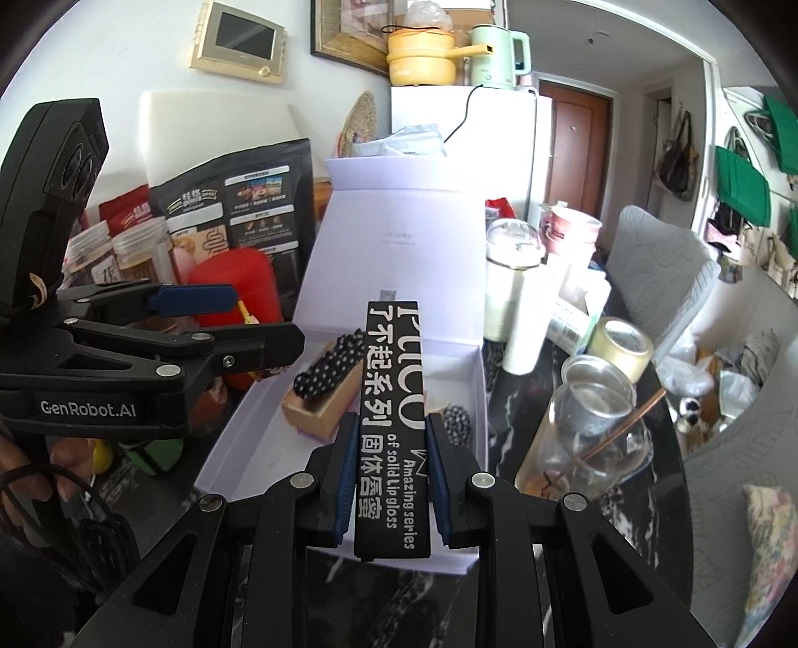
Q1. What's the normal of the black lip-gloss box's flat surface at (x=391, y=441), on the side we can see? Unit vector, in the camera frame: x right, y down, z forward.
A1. x=0.01, y=-0.66, z=-0.75

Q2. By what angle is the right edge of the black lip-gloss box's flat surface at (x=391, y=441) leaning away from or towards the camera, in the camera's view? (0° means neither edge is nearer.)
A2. 1° towards

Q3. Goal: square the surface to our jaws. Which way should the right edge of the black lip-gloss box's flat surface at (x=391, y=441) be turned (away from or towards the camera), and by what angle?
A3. Turn it 1° away from the camera

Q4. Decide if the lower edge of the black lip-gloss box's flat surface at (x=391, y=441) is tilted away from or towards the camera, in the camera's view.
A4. Towards

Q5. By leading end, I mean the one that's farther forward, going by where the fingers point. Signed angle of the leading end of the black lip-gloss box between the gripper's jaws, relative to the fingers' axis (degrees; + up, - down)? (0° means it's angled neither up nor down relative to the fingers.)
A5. 37

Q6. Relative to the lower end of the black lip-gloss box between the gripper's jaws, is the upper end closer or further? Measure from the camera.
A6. Further

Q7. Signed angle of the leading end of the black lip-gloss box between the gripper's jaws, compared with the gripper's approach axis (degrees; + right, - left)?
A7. 0

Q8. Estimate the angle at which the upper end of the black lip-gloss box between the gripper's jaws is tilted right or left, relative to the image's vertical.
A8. 0°

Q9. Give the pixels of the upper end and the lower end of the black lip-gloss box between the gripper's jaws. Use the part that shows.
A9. (x=392, y=301) and (x=391, y=561)

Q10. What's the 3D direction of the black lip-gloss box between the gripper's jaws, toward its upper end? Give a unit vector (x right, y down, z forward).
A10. x=-0.01, y=-0.75, z=0.66

